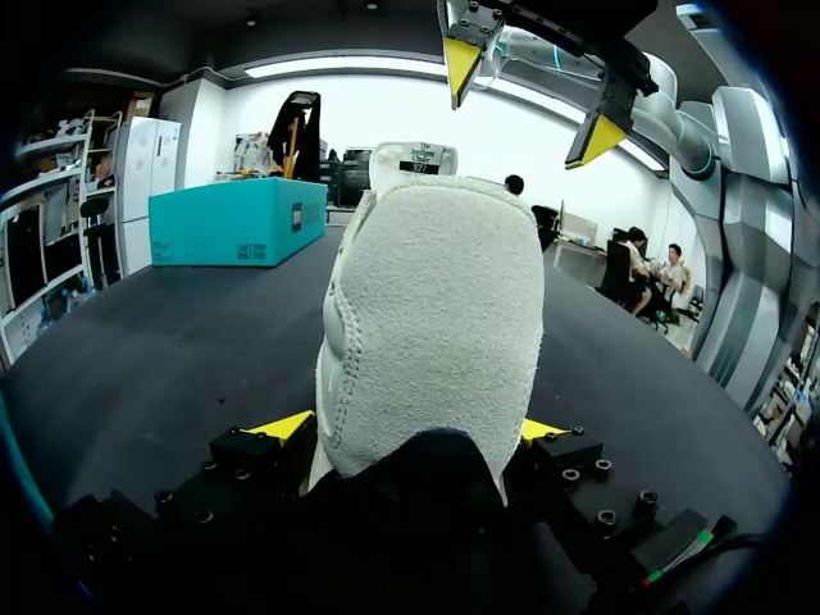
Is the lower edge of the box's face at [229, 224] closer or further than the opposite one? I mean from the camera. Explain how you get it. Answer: Normal (right, down, forward): (0.08, 0.41, -0.91)
Result: further
